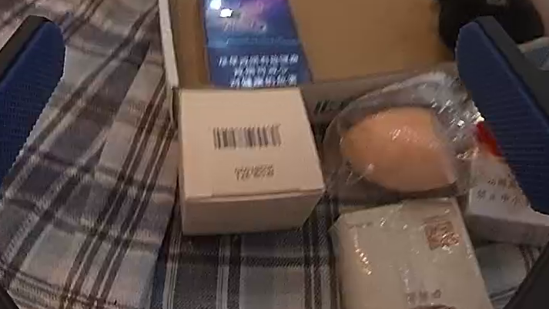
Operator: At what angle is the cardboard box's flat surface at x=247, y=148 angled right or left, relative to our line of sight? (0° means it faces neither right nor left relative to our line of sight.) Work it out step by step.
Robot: Normal (right, down, forward): [0.16, -0.45, -0.88]
Result: 8 deg right
